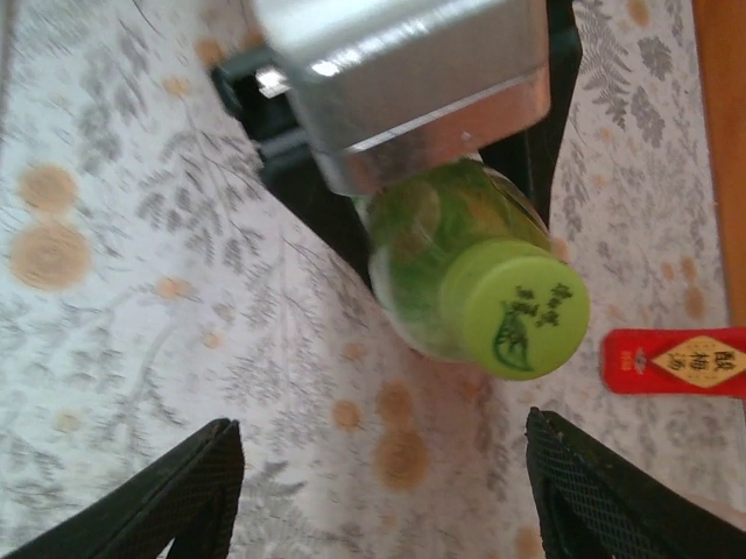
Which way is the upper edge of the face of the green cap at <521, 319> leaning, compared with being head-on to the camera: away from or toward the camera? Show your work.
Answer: Normal (right, down, forward): [0.09, 0.25, -0.96]
Result: toward
